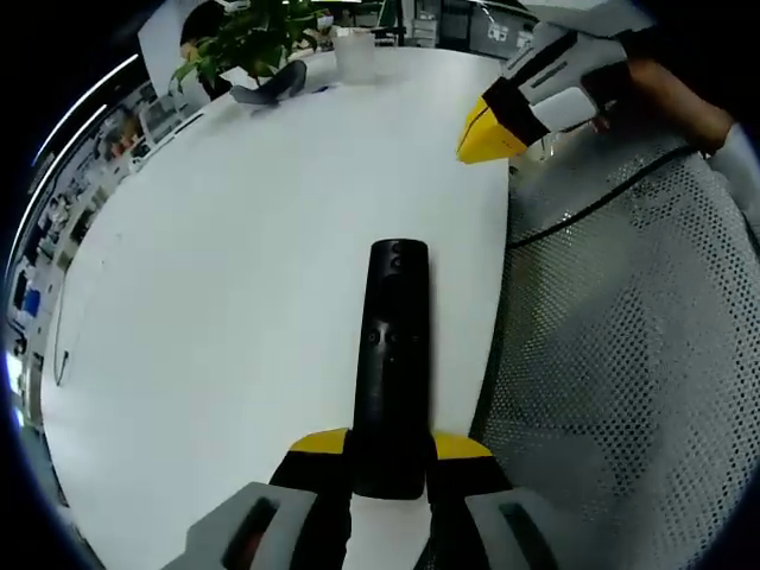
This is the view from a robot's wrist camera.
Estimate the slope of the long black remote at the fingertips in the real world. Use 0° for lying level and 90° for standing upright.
3°
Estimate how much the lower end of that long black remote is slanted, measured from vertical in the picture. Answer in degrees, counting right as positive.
-2
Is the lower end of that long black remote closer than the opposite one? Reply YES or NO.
YES
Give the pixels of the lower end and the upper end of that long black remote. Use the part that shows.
<388, 498> and <398, 239>
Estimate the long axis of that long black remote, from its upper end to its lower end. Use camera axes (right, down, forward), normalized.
(-0.06, 0.89, -0.44)
